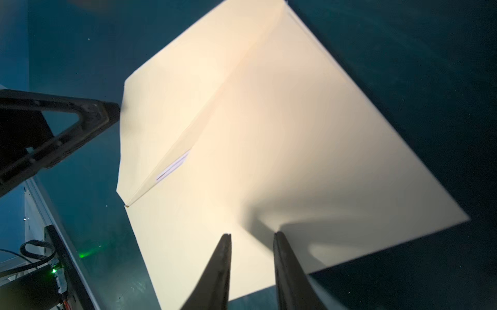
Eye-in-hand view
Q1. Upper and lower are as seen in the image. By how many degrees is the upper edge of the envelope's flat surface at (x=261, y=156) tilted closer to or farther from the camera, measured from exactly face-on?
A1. 8 deg closer to the camera.

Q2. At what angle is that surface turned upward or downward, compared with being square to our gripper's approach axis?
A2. 21 deg upward.

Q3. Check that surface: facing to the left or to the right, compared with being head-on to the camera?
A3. To the left.

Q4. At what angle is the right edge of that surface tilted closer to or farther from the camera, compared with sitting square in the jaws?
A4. 29 deg closer to the camera.

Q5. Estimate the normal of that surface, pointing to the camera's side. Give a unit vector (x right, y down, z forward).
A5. x=-0.50, y=0.12, z=-0.86

